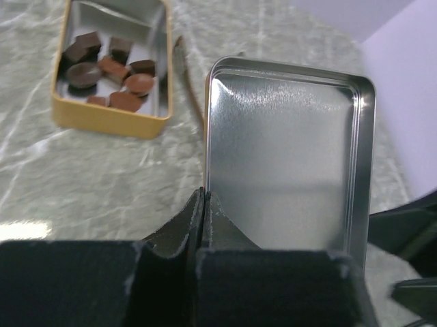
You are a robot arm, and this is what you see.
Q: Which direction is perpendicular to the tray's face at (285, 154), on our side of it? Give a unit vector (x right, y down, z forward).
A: (0.32, 0.09, -0.94)
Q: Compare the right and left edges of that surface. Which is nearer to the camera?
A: left
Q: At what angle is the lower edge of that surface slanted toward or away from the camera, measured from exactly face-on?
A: away by 4 deg
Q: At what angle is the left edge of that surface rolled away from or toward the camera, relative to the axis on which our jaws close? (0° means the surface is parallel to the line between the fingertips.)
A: toward by 19 deg
